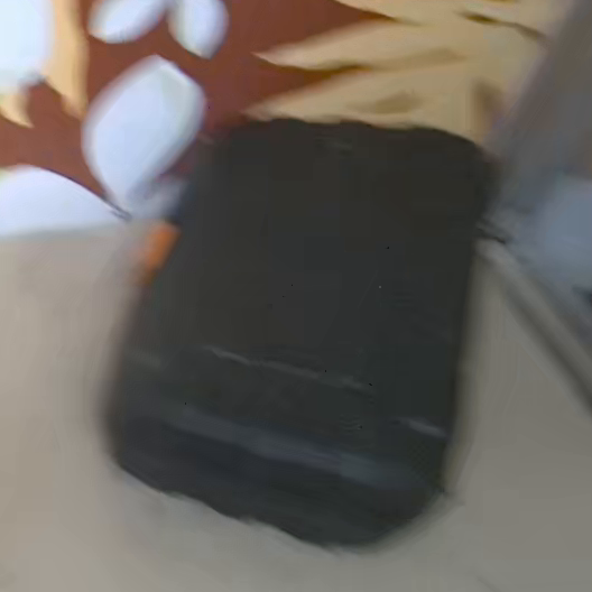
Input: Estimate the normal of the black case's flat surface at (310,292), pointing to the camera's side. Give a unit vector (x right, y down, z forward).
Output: x=0.22, y=-0.71, z=-0.67
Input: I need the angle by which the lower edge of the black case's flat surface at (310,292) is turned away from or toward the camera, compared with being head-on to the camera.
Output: 47° toward.
